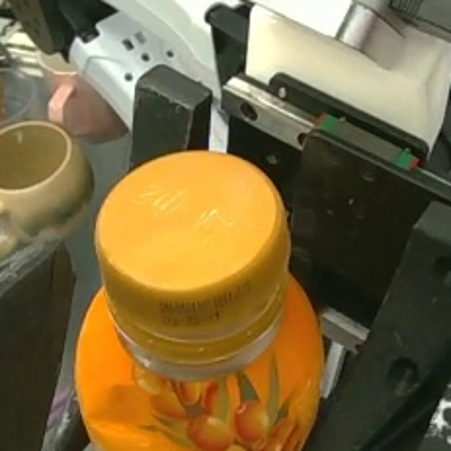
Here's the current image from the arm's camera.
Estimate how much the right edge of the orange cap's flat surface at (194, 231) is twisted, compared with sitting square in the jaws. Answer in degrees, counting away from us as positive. -2
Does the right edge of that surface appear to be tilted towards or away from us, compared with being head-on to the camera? towards
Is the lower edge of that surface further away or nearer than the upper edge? nearer
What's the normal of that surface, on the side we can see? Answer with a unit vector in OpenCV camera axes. x=-0.10, y=-0.59, z=-0.80
